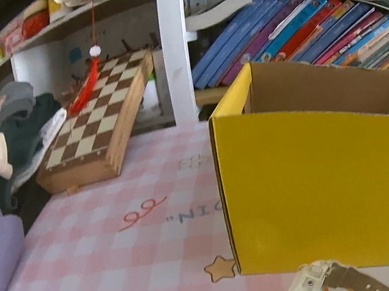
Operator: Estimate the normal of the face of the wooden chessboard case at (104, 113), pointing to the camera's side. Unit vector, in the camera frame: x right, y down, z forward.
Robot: (-0.24, -0.63, -0.74)
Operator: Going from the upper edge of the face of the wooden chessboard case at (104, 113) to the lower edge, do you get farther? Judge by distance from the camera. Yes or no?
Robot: no
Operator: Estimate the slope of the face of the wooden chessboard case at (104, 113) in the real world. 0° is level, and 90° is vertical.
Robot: 25 degrees
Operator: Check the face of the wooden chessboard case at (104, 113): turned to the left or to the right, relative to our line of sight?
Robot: left
